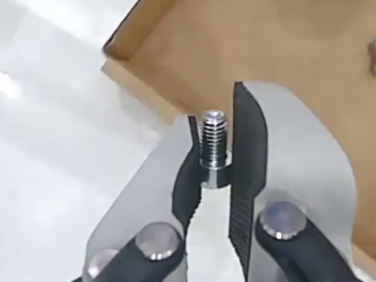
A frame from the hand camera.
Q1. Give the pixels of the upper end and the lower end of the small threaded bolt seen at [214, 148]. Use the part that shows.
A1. [212, 110] and [215, 188]

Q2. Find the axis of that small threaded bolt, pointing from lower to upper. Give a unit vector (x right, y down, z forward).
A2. [-0.04, -1.00, 0.09]

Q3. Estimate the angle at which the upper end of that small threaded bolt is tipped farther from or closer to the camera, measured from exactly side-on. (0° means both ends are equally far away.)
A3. Farther by 4°

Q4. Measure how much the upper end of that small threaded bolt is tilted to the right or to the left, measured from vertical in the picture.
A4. Left by 2°

